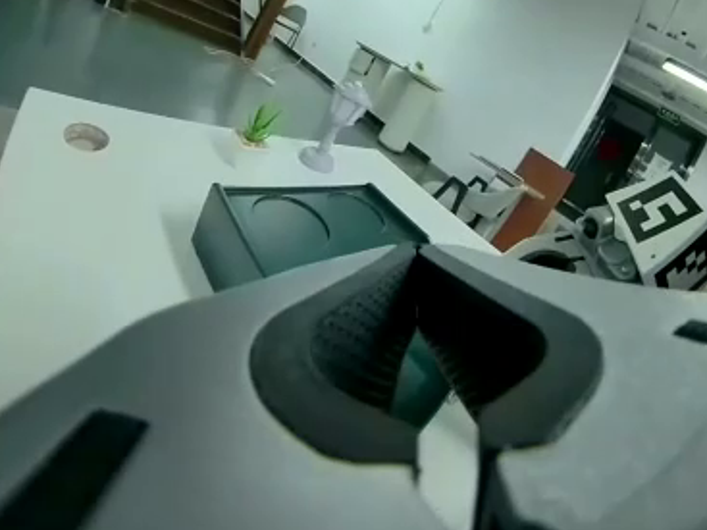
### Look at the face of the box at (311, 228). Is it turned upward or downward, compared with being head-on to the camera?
up

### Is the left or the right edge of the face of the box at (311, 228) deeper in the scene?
right

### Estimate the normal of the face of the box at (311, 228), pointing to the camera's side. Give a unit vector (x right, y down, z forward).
(0.45, -0.65, -0.61)

